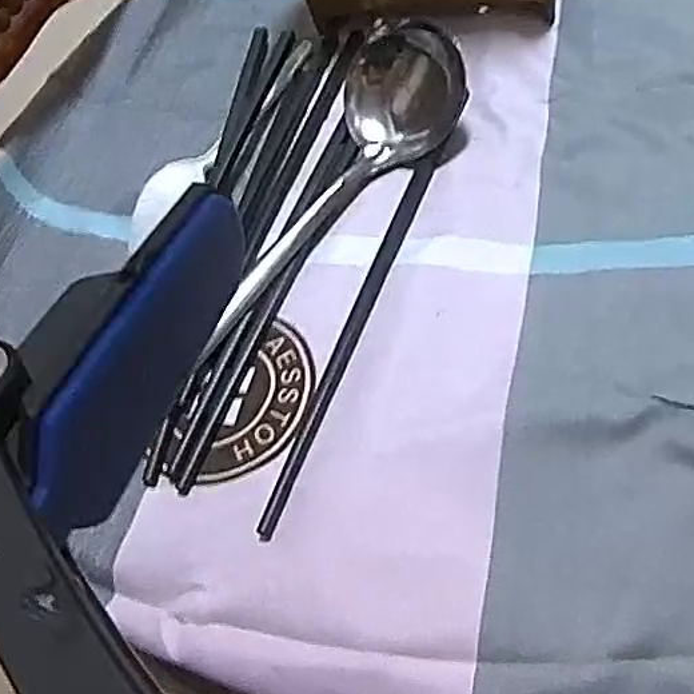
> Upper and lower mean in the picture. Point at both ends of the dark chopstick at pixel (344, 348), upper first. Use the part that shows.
(432, 154) and (260, 539)
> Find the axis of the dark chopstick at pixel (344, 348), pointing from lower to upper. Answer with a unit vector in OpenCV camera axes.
[0.37, -0.81, 0.45]
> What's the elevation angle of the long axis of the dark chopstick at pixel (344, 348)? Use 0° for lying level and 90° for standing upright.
1°.
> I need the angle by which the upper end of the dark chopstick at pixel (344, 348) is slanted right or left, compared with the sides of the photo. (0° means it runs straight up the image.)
24° right.
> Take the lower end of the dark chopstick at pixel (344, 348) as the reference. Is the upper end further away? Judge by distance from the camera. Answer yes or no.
Yes.
